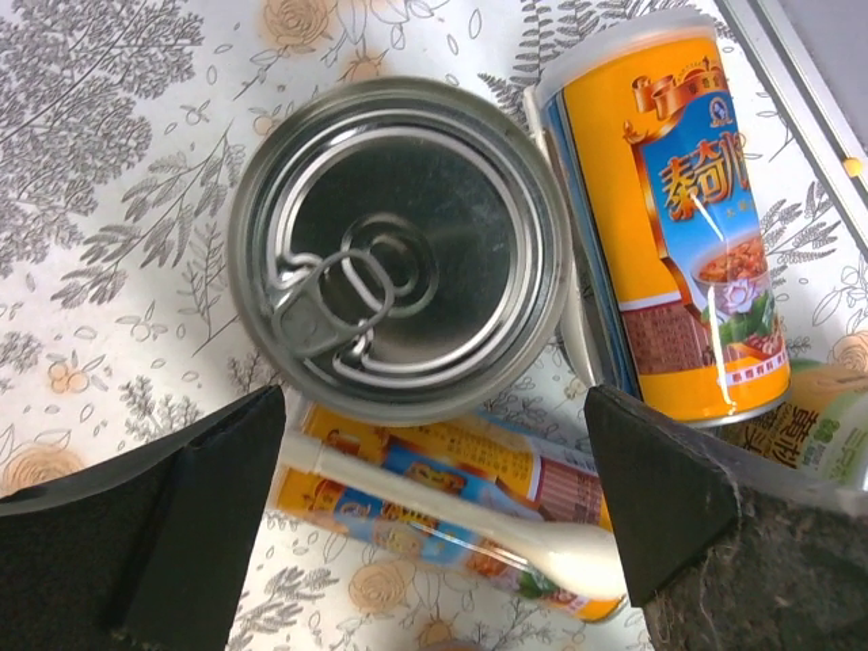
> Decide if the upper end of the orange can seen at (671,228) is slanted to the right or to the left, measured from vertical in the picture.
to the left
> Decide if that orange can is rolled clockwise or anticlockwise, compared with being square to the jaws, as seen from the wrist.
anticlockwise
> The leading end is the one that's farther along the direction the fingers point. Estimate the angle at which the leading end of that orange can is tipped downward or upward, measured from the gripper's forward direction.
46° upward
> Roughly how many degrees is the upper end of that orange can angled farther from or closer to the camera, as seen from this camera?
3° closer to the camera
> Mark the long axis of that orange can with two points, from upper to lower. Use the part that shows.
(619,24) and (718,424)
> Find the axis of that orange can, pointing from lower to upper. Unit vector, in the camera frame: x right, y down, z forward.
x=-0.29, y=-0.95, z=-0.09
